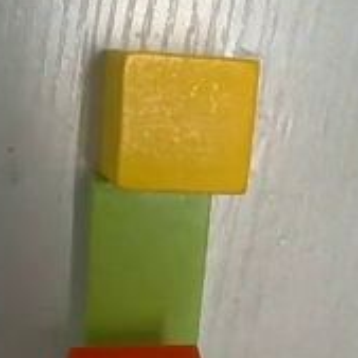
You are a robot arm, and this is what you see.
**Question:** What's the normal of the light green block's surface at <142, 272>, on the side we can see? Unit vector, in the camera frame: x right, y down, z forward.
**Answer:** (0.18, 0.23, -0.96)

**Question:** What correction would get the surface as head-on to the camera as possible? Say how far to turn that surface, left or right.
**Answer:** turn it 9 degrees left

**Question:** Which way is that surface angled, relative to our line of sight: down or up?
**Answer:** down

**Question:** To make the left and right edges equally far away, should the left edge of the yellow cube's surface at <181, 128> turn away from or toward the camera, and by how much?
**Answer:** turn it 12 degrees away from the camera

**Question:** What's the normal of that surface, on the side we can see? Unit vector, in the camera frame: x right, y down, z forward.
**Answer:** (0.20, 0.15, -0.97)

